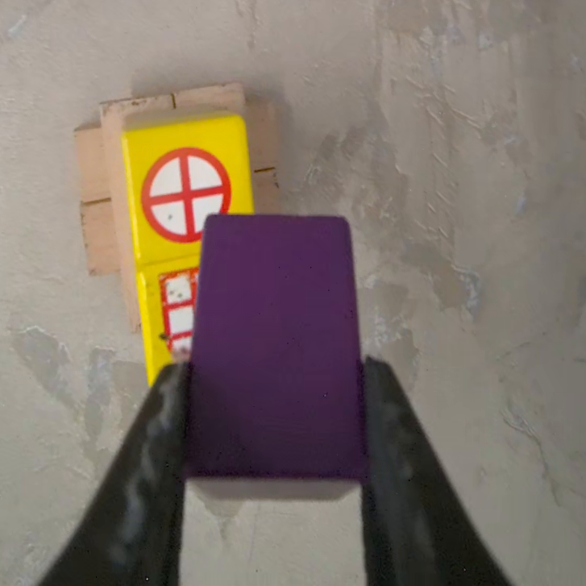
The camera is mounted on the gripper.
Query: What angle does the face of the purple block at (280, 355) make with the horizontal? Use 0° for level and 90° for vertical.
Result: 39°
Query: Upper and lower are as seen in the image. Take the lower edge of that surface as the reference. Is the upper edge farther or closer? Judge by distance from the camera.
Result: farther
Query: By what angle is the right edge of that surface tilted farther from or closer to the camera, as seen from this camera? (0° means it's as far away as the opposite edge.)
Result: farther by 4°
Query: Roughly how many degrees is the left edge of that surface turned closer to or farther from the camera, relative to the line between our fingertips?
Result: closer by 2°
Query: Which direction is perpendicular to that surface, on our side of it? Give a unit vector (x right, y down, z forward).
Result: x=0.08, y=-0.28, z=-0.96
